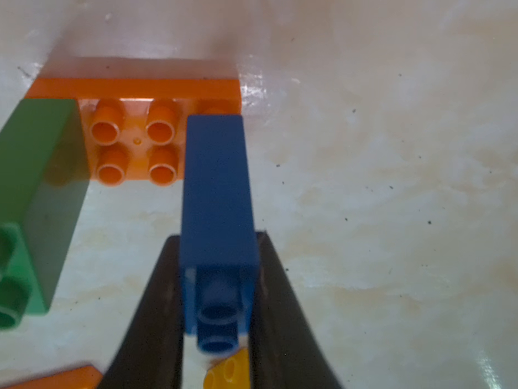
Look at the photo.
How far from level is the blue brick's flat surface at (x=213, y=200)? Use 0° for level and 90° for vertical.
84 deg
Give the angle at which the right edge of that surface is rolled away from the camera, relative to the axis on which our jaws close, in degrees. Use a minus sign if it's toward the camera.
0
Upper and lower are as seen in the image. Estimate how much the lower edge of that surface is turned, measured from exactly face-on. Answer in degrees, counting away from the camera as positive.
-35
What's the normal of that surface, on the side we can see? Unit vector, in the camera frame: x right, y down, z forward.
[0.08, -0.59, -0.81]
